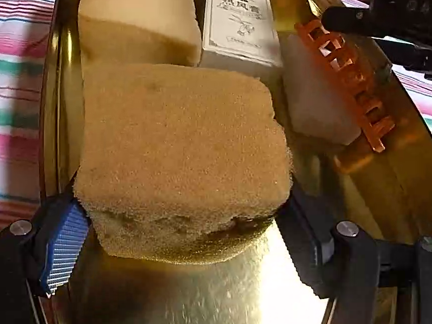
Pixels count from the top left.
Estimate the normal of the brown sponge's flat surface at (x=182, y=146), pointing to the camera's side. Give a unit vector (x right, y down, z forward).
[0.15, -0.53, -0.83]

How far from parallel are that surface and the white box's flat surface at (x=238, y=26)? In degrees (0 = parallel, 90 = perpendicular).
9 degrees

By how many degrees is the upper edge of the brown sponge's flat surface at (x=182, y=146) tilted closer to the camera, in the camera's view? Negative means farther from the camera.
-35

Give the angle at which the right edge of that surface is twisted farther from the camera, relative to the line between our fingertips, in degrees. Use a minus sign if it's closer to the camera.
3

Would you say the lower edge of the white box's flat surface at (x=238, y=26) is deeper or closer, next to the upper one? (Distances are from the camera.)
Closer

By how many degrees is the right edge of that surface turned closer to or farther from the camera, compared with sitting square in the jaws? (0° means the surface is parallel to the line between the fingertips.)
Farther by 12 degrees

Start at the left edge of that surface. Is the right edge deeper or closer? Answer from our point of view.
Deeper

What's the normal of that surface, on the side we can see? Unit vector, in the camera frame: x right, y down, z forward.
[0.30, -0.46, -0.84]

